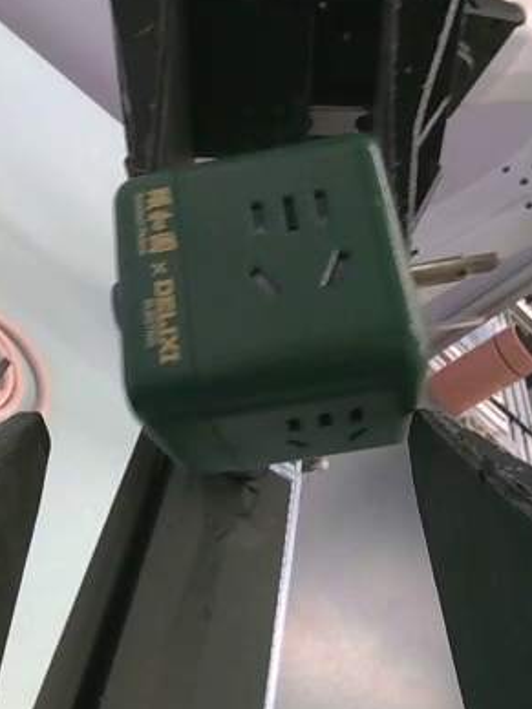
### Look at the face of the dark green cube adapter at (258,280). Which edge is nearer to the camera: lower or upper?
lower

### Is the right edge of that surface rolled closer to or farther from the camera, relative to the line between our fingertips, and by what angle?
6 degrees closer

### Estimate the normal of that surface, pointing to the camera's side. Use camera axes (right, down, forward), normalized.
(-0.07, -0.36, -0.93)

